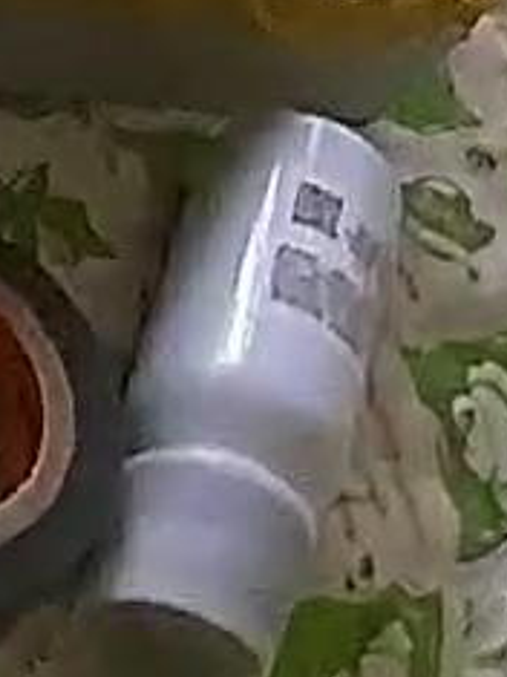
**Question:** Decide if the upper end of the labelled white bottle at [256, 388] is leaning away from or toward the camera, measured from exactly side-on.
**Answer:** Away

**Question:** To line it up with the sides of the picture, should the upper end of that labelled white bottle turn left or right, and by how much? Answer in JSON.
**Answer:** {"turn": "left", "degrees": 14}

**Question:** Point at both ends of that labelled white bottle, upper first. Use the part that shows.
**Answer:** [314, 116] and [179, 656]

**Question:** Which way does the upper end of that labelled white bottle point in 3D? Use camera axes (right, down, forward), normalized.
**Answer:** x=0.21, y=-0.84, z=0.50

